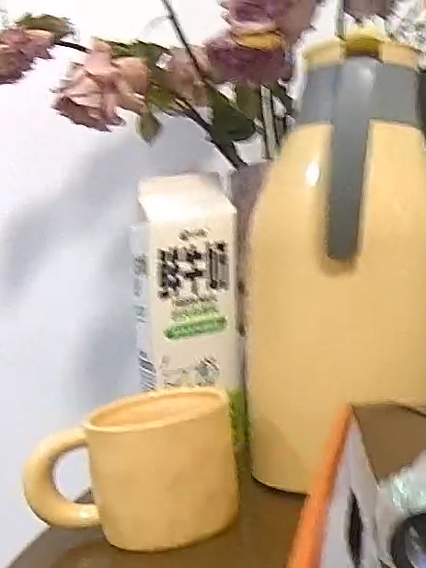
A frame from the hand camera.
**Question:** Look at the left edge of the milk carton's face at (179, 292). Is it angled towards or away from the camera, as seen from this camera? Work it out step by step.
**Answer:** Normal (right, down, forward): x=0.24, y=0.01, z=-0.97
Result: Towards the camera.

